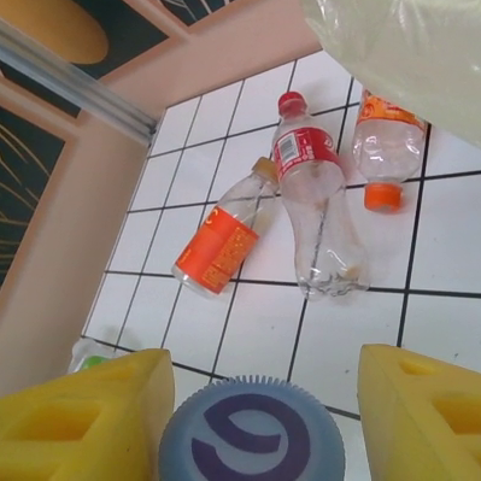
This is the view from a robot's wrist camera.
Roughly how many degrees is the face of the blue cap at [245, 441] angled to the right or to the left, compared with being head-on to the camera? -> left by 2 degrees
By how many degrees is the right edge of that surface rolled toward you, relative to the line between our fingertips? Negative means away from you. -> -1
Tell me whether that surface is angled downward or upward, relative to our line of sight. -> up
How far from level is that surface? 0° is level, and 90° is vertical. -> 46 degrees
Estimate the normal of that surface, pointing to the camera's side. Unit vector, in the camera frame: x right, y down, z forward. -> (-0.03, -0.79, -0.62)
